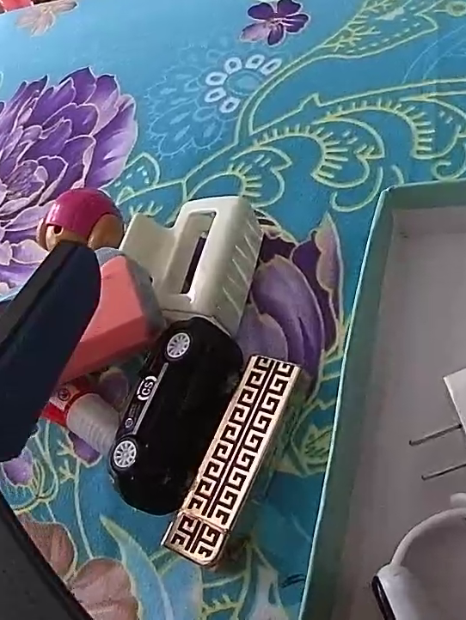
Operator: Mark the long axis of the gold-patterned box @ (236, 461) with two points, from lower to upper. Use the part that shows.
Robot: (189, 560) and (282, 359)
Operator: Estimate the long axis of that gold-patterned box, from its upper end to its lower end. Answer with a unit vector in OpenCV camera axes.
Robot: x=-0.42, y=0.86, z=-0.29
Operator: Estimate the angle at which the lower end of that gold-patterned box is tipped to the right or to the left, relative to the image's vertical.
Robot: to the left by 25°
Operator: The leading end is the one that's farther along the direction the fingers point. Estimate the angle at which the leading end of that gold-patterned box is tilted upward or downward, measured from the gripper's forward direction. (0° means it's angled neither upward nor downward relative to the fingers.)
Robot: upward by 30°
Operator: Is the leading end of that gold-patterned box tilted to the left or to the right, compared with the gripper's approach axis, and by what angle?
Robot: to the right by 23°
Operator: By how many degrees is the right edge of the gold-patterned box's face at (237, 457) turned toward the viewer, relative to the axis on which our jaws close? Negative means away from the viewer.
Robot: 17
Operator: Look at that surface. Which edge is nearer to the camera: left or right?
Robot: the right edge
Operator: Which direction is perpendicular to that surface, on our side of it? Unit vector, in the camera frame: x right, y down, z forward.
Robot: x=-0.40, y=-0.46, z=-0.79
